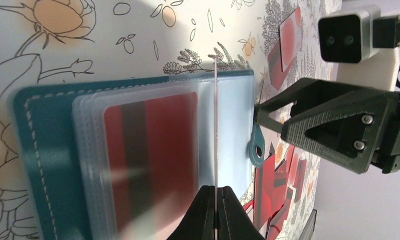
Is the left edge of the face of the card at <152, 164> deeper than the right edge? no
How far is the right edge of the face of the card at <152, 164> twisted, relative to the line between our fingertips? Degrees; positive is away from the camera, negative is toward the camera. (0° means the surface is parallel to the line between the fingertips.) 52
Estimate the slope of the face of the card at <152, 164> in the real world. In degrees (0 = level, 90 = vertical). 4°
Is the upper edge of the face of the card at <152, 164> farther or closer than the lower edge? closer
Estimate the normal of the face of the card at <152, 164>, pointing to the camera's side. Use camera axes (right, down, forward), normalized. (0.74, 0.15, -0.66)
